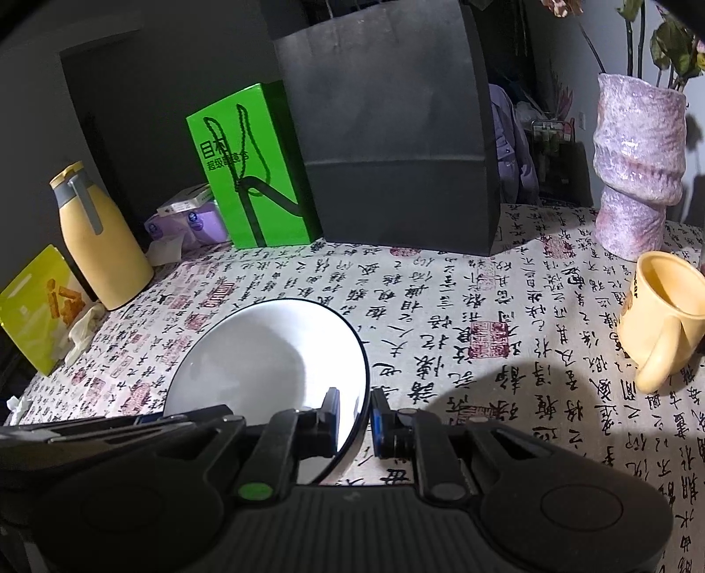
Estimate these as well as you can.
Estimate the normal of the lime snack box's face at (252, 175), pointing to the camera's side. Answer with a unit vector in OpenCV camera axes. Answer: [-0.35, 0.59, -0.73]
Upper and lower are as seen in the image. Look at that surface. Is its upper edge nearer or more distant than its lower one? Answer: nearer
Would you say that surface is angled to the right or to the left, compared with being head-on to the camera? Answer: left
